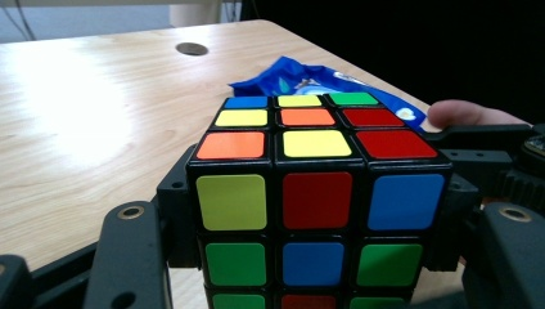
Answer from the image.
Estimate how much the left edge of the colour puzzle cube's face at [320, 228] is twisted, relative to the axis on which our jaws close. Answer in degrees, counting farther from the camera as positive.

2

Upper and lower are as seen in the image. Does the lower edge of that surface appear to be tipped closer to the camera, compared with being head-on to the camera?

Nope

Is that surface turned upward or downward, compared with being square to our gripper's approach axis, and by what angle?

Down by 6°

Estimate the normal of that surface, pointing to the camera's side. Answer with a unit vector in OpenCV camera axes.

(-0.04, 0.42, -0.91)

